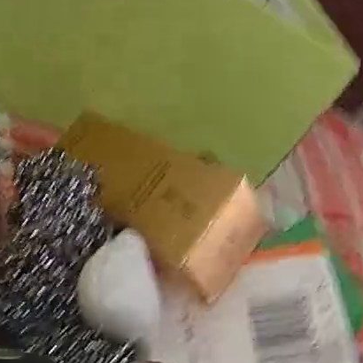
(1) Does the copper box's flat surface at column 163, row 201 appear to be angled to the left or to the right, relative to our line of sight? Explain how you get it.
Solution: Normal (right, down, forward): x=-0.43, y=-0.58, z=-0.69
Result: To the left.
